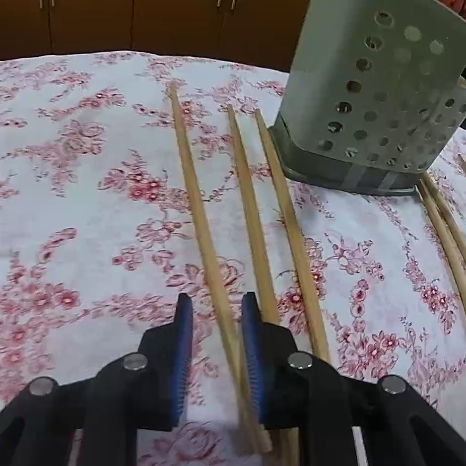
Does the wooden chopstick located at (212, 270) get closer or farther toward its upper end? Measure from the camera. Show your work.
Ends: upper (169, 84); lower (259, 454)
Axis, lower to upper (right, down, forward): (-0.24, -0.81, 0.54)
Result: Farther

